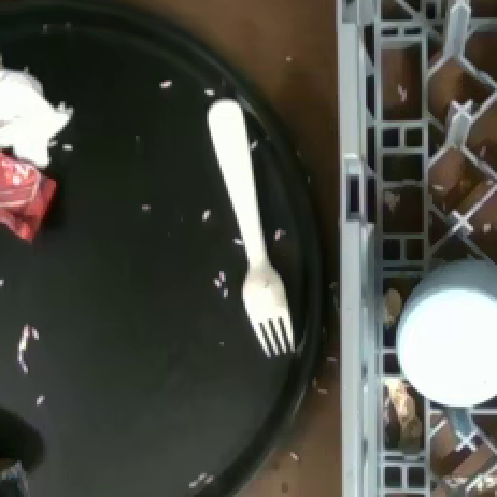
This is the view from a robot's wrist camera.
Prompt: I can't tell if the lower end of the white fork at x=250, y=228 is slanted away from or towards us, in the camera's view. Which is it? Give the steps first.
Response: Ends: lower x=278, y=354; upper x=222, y=99
Axis, upper to lower (right, down, forward): [0.21, 0.97, -0.12]
Result: towards

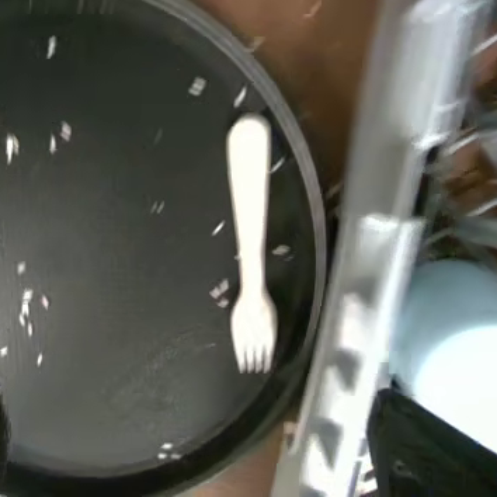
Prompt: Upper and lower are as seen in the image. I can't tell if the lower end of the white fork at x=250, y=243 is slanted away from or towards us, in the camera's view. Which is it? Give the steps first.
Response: Ends: lower x=256, y=371; upper x=245, y=115
Axis, upper to lower (right, down, forward): [0.04, 0.98, 0.17]
Result: away

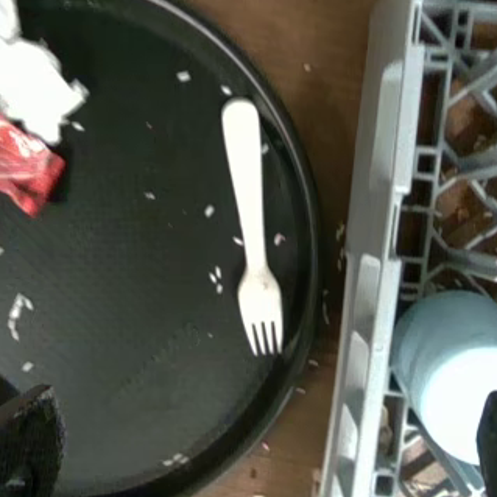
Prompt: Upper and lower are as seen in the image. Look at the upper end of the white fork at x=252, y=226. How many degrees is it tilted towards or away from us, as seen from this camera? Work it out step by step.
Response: Ends: upper x=236, y=98; lower x=267, y=354
Axis, lower to upper (right, down, forward): [-0.12, -0.99, -0.01]
Result: 2 degrees away

